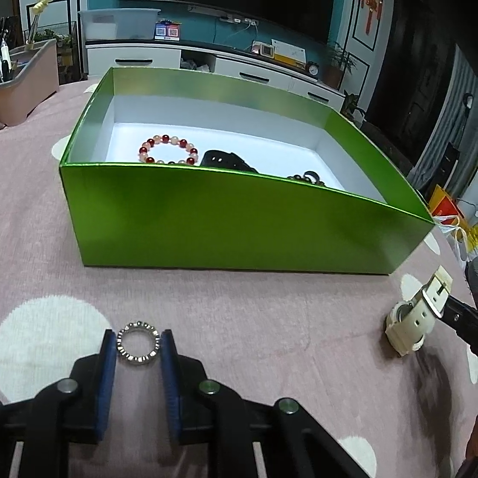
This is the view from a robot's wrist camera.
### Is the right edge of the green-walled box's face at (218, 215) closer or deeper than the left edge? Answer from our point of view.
Deeper.

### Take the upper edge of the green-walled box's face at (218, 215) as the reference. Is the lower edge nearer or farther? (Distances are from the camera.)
Farther.

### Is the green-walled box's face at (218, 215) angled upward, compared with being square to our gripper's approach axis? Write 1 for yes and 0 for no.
0

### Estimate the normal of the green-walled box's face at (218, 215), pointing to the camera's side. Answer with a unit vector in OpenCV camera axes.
(0.20, 0.76, -0.62)

